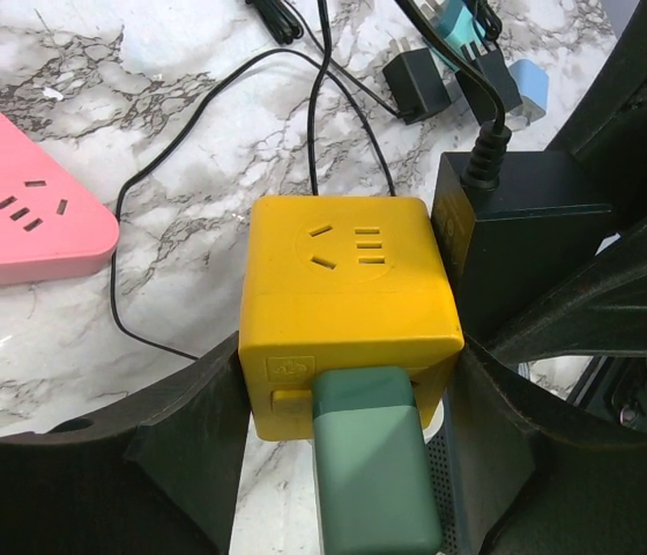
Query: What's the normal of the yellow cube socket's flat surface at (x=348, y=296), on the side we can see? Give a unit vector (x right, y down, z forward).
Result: (0.01, -0.65, -0.76)
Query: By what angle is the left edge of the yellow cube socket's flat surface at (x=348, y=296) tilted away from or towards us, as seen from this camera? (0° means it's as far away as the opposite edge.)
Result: 4° towards us
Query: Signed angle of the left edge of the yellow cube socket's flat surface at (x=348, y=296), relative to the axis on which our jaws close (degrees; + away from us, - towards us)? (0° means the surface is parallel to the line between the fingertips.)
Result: -6
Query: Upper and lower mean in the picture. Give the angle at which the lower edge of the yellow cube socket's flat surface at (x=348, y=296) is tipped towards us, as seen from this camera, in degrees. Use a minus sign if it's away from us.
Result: 38
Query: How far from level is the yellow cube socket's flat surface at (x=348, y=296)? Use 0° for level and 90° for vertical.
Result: 40°
